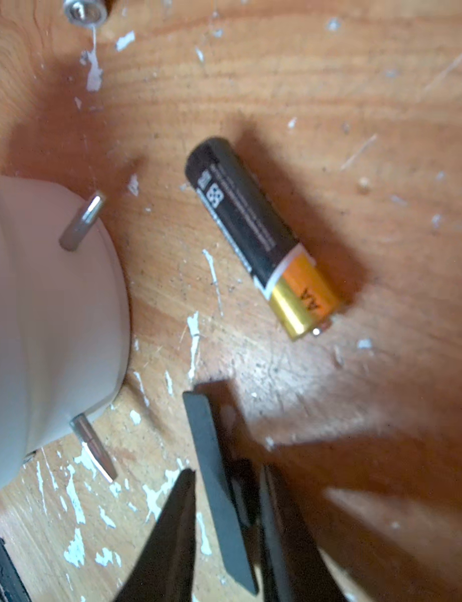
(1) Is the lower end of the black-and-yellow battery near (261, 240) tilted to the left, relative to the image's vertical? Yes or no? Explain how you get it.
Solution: Ends: lower (320, 332); upper (199, 144)
Result: no
